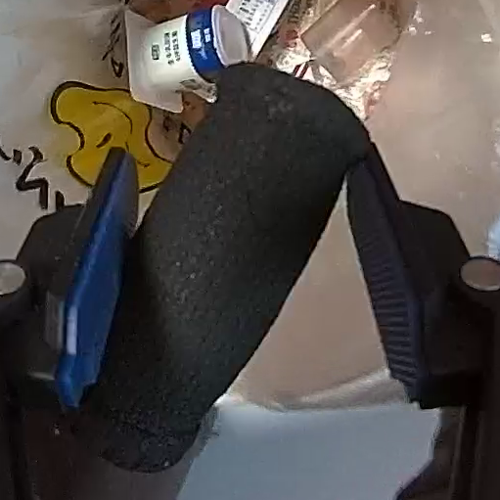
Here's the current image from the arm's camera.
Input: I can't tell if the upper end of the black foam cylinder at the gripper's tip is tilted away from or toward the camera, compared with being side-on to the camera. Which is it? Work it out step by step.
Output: Ends: upper [301, 79]; lower [113, 463]
Axis, lower to upper (right, down, forward): [0.42, -0.90, -0.10]
Result: toward
